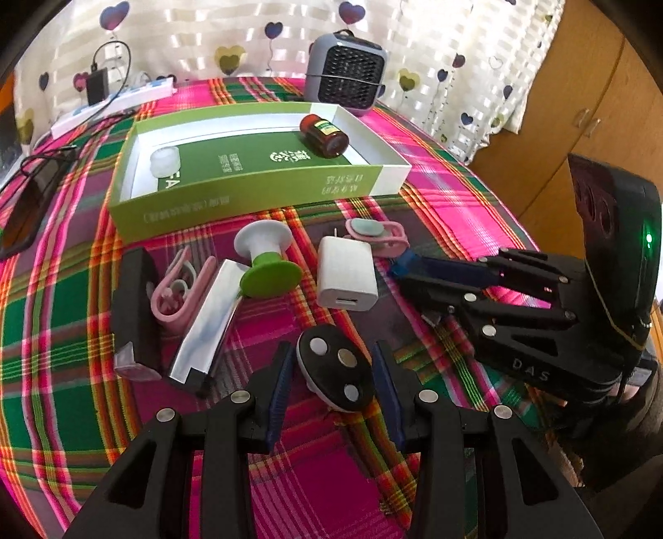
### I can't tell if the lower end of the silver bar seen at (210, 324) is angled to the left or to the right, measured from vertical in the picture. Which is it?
to the left

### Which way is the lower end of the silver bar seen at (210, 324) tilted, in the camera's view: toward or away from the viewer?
toward the viewer

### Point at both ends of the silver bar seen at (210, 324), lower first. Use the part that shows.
(185, 388) and (238, 261)

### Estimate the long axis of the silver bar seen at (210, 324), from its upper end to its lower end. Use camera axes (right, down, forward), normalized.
(-0.17, 0.76, -0.63)

